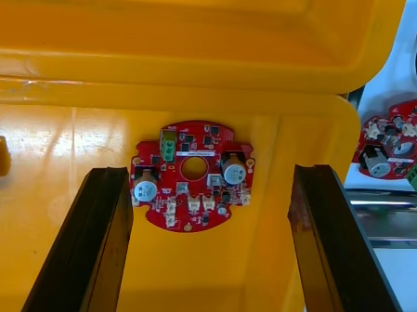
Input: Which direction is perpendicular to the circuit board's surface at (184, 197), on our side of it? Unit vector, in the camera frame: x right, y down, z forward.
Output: x=0.12, y=0.50, z=-0.85
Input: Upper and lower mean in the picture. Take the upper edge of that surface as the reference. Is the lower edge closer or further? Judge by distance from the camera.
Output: further
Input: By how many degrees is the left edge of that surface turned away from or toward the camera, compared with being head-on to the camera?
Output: toward the camera by 5°
